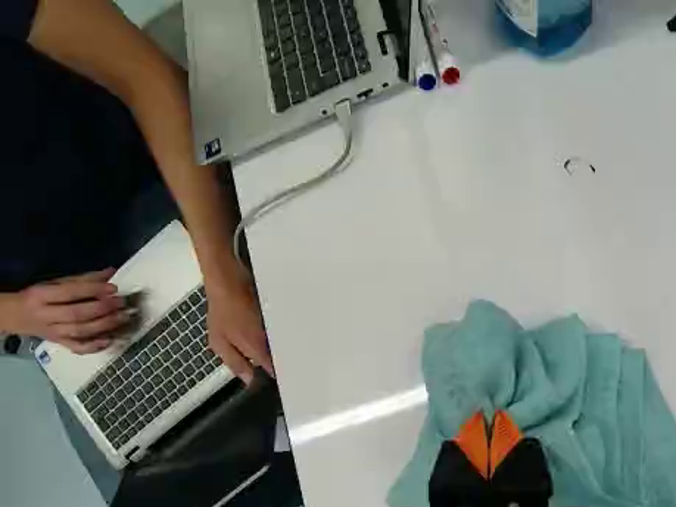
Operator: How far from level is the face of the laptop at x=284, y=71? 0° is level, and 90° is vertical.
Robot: 1 degree.
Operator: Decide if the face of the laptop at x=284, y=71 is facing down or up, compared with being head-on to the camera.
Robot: Up.
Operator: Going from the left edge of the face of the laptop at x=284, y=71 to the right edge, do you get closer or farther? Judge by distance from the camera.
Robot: Closer.
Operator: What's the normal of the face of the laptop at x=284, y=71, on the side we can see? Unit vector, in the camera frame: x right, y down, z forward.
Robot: x=-0.51, y=-0.39, z=-0.76
